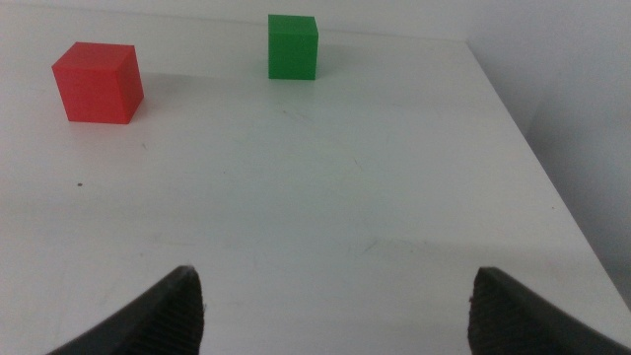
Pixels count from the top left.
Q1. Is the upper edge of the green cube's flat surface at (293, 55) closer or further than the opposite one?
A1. Closer.

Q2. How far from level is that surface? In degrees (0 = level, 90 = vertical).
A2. 84 degrees.

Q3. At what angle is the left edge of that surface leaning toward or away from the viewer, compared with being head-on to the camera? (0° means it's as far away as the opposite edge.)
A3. 0 degrees.

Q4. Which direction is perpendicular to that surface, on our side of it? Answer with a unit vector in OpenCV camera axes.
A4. [0.04, 0.70, -0.72]

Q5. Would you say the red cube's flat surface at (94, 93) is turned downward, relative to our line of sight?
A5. Yes.

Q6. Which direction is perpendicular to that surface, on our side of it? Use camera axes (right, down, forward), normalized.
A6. [0.02, 0.63, -0.77]

